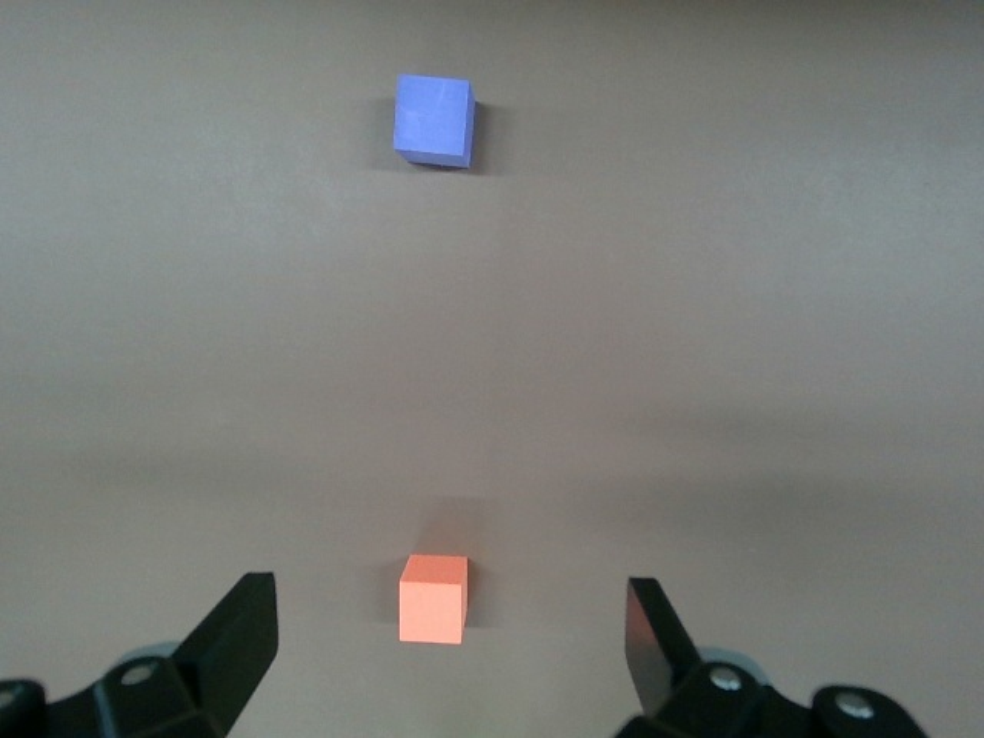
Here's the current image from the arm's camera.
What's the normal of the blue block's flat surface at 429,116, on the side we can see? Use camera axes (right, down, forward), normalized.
x=-0.04, y=0.19, z=-0.98
